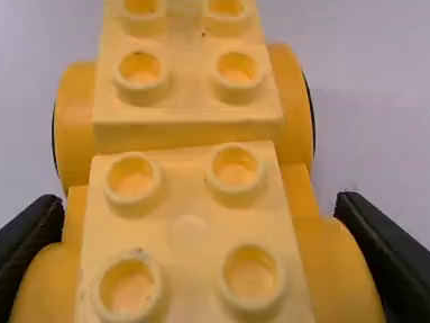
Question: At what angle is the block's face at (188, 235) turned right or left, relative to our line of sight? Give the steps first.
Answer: Normal (right, down, forward): (0.01, -0.56, -0.83)
Result: left by 2°

